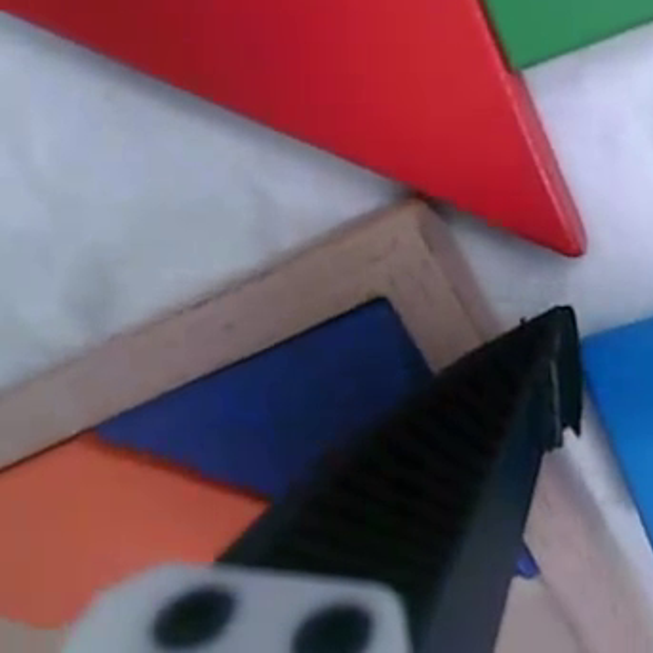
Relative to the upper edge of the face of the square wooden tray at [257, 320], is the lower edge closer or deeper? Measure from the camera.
Deeper
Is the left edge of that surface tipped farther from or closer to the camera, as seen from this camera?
Farther
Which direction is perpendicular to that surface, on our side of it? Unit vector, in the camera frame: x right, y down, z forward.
(-0.34, 0.49, -0.81)
